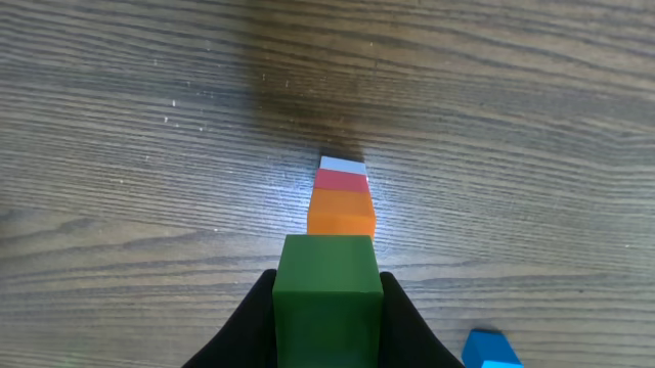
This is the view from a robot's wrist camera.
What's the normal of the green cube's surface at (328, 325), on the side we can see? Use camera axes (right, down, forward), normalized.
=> (0.01, 0.28, -0.96)
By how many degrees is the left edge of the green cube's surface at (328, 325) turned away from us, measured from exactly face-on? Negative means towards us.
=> -1
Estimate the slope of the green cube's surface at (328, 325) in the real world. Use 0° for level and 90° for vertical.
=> 3 deg
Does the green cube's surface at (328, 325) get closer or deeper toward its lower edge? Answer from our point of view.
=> Deeper
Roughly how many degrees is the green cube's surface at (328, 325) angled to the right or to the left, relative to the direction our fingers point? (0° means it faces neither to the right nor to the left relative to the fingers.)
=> 1 deg to the right
